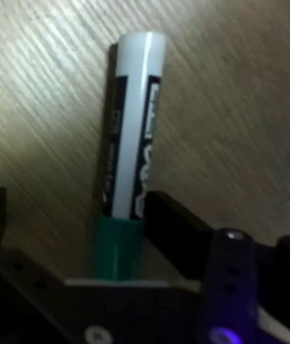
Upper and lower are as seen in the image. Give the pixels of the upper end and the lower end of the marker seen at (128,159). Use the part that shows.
(144,32) and (113,280)
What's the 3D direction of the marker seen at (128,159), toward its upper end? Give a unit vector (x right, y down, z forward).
[0.12, -0.99, -0.10]
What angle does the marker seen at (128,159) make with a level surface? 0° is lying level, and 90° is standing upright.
1°
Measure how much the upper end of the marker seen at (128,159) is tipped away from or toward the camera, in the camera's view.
5° toward the camera
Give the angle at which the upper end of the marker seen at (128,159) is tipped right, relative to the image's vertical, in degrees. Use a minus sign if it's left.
7
